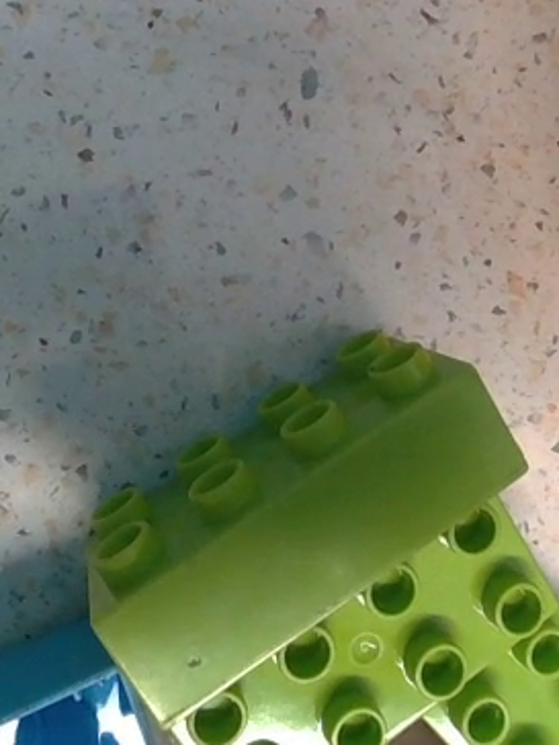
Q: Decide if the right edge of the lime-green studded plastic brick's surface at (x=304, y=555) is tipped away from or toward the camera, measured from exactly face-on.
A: Away.
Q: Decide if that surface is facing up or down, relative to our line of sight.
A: Down.
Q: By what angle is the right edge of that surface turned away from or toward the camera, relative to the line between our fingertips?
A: Away by 13°.
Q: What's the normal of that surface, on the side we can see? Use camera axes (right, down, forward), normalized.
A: x=0.24, y=0.14, z=-0.96
